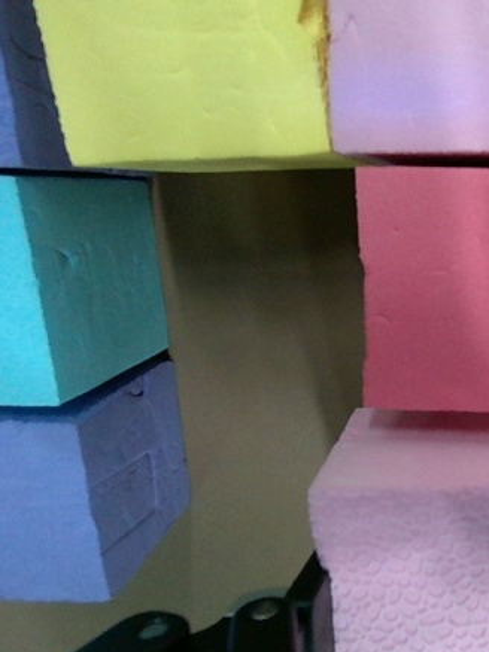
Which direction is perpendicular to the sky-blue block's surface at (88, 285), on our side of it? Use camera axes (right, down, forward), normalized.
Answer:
[0.94, -0.01, -0.34]
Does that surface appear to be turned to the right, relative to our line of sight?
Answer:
Yes.
